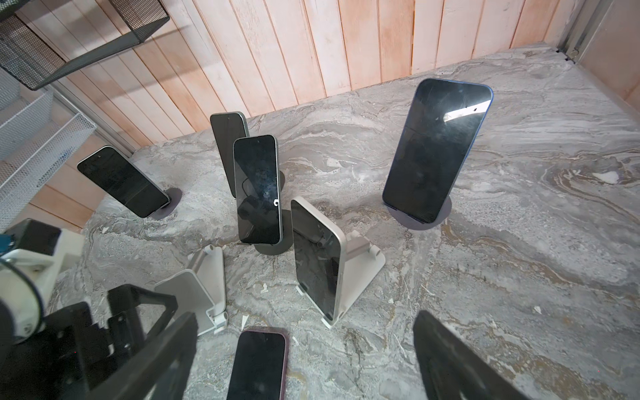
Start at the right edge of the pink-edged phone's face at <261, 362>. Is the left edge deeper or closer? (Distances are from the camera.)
deeper
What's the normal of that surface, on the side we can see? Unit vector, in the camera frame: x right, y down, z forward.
x=-0.25, y=-0.54, z=-0.80
